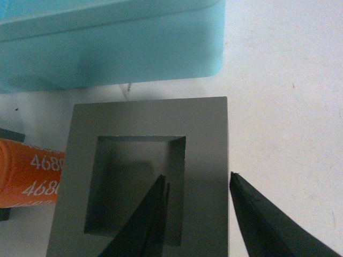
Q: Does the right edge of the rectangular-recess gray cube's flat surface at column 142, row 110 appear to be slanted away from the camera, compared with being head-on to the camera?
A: No.
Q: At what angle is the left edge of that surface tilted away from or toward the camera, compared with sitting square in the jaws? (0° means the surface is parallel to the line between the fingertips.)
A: 16 deg away from the camera.
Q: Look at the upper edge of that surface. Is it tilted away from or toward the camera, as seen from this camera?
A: Away from the camera.
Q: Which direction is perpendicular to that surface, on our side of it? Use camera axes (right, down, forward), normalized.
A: x=-0.27, y=-0.30, z=-0.91
